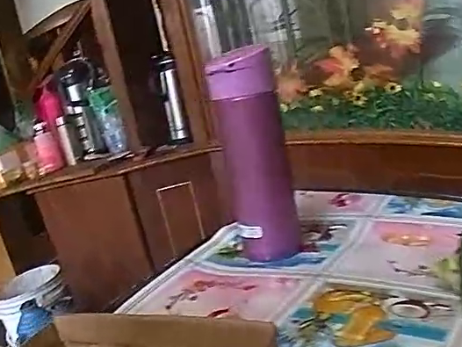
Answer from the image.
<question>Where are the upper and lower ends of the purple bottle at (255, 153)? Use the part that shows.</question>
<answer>(239, 47) and (269, 261)</answer>
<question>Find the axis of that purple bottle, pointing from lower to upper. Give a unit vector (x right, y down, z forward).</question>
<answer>(-0.15, -0.97, -0.19)</answer>
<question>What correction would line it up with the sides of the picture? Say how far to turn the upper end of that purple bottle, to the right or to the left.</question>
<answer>turn it 8 degrees to the right</answer>
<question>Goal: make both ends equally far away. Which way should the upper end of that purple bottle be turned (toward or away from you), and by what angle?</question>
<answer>turn it 10 degrees away from me</answer>
